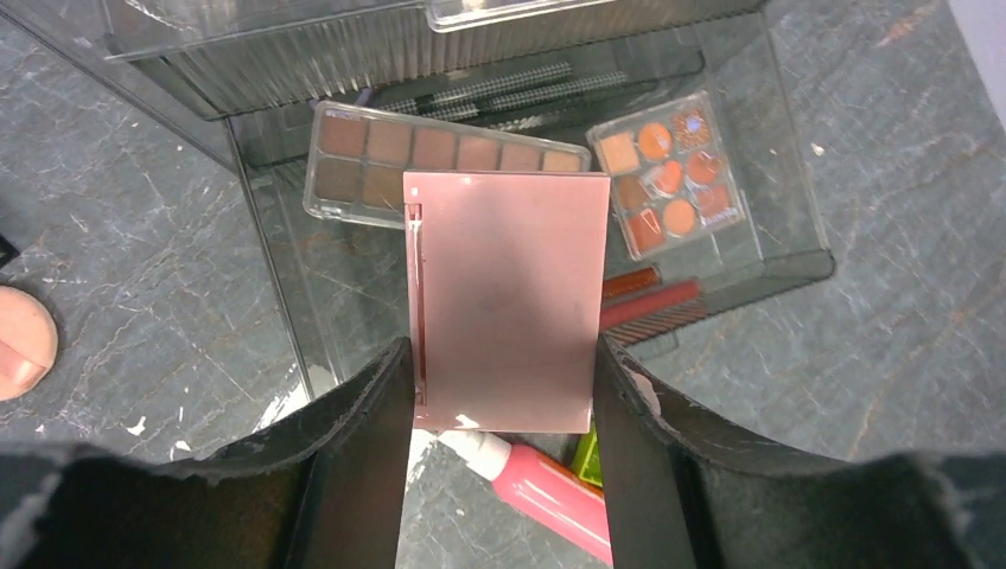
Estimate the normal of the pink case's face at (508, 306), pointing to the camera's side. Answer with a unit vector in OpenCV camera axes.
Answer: (0.00, 0.29, -0.96)
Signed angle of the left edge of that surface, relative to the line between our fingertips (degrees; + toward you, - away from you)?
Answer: 0
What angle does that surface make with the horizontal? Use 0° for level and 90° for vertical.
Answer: 21 degrees
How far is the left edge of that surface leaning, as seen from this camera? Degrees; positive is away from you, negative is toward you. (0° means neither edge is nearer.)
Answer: 0
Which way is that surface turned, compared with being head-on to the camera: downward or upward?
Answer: downward
